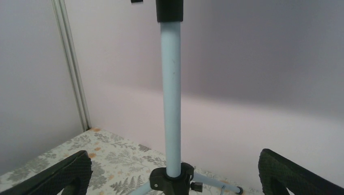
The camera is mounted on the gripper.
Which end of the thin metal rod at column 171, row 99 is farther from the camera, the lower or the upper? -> the lower end
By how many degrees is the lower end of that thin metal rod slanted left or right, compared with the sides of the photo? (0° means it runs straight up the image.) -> 2 deg right
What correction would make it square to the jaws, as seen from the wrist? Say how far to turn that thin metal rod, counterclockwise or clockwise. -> 0 deg
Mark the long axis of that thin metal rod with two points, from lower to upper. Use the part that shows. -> column 174, row 177 and column 169, row 22
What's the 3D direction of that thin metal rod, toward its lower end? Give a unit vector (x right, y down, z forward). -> (0.03, 0.92, 0.40)
